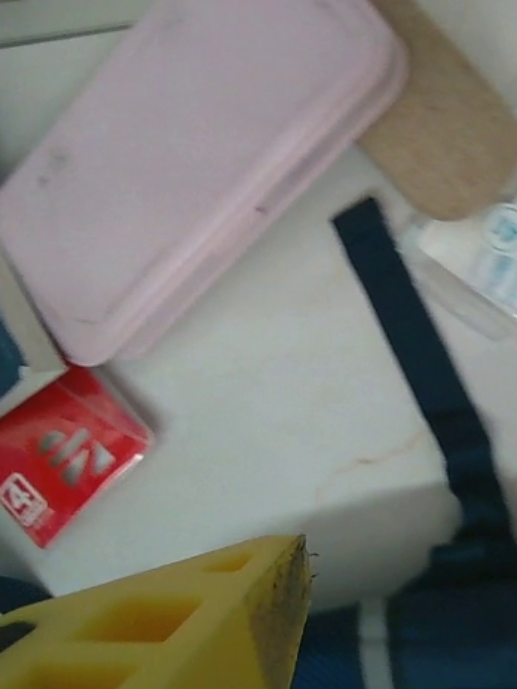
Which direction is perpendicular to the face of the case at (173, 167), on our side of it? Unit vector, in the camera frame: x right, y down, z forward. x=-0.51, y=0.09, z=-0.85
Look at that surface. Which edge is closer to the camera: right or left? The right edge
